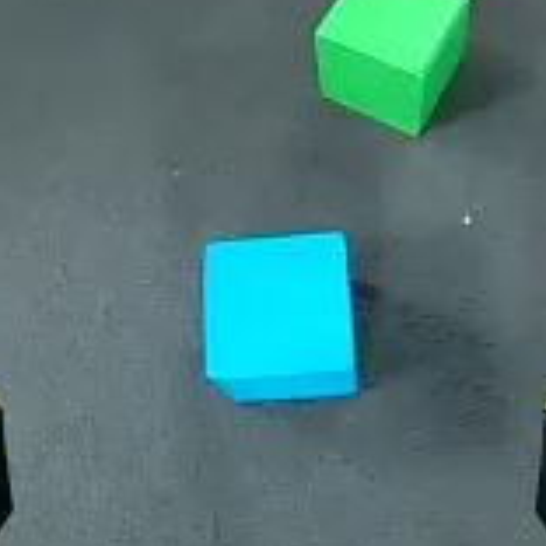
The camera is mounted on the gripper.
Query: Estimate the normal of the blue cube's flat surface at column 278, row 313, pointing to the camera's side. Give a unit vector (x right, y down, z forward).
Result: (-0.15, -0.31, -0.94)
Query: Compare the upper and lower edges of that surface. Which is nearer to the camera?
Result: lower
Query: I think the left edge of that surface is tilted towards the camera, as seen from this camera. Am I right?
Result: no
